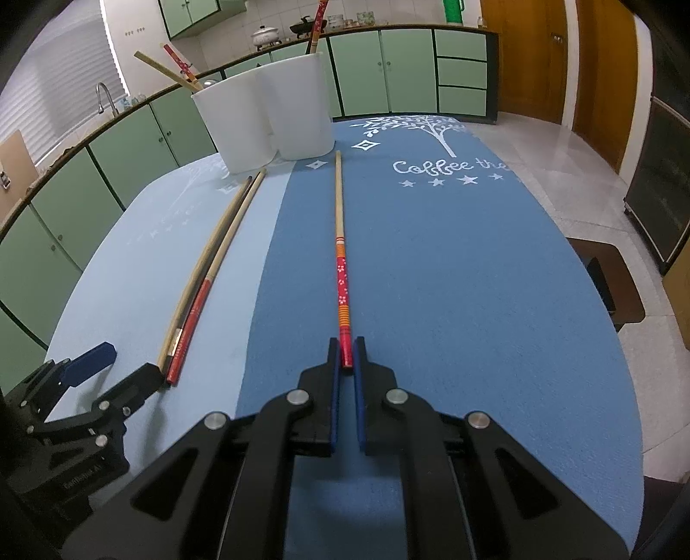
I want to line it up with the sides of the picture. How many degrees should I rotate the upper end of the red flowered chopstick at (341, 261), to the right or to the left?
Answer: turn it right by 2°
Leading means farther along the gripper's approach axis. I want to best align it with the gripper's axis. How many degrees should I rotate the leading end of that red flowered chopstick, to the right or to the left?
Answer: turn it right by 3°
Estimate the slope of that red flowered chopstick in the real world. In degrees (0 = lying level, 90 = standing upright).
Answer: 1°
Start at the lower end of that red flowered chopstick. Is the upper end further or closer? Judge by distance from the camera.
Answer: further
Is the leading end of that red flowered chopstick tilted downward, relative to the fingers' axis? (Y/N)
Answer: N
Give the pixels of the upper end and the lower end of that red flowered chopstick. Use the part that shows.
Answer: (337, 151) and (346, 371)
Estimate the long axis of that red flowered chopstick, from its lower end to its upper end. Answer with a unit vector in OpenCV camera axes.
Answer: x=-0.04, y=-0.78, z=0.62
